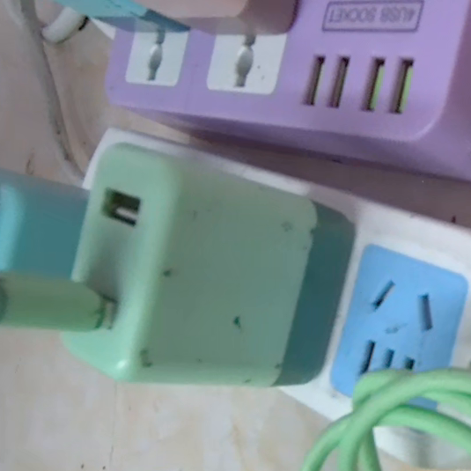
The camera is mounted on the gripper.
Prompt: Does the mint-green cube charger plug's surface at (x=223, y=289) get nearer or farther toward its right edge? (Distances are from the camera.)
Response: farther

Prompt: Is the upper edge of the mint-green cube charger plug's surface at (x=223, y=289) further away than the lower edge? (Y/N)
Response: N

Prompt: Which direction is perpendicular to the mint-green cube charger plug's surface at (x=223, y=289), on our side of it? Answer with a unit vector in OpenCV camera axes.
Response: x=0.49, y=0.20, z=-0.85

